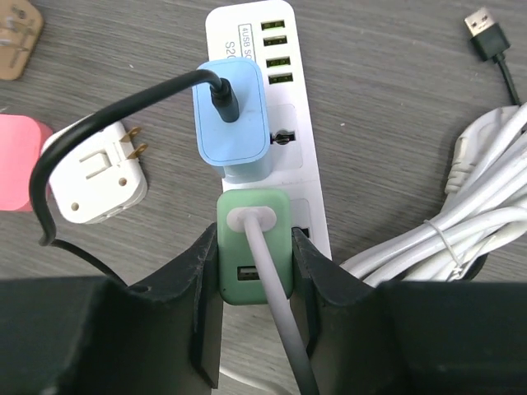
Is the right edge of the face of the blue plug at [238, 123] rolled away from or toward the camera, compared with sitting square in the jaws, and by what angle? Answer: 2 degrees toward
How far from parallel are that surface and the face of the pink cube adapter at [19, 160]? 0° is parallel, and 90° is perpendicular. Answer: 2 degrees
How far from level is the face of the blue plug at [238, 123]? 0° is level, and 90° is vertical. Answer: 5 degrees
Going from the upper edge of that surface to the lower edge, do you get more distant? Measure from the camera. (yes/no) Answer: no
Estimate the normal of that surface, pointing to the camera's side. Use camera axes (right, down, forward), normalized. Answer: [-0.03, -0.13, -0.99]
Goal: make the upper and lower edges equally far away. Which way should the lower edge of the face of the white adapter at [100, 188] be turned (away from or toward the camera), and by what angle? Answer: turn it 10 degrees away from the camera
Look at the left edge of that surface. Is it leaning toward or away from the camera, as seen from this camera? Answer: away
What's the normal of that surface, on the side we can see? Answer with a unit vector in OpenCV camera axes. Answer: [-0.11, -0.12, -0.99]
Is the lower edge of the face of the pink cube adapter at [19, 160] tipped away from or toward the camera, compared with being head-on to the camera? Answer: toward
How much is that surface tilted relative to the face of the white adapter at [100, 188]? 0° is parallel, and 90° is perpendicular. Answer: 6 degrees
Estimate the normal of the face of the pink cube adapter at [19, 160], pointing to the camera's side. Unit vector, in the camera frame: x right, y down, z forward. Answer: [-0.01, -0.10, -0.99]
